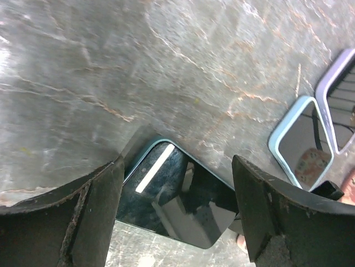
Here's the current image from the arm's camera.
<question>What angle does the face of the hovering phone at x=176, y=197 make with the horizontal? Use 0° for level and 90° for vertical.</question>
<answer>1°</answer>
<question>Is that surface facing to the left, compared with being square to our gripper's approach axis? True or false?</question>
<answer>false</answer>
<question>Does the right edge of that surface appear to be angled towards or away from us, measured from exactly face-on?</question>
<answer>away from us</answer>
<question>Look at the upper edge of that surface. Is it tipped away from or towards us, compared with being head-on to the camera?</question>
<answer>towards us</answer>
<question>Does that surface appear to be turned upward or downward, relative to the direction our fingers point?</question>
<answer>upward</answer>
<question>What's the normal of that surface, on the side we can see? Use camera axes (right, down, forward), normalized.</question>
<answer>x=0.52, y=0.32, z=-0.79</answer>
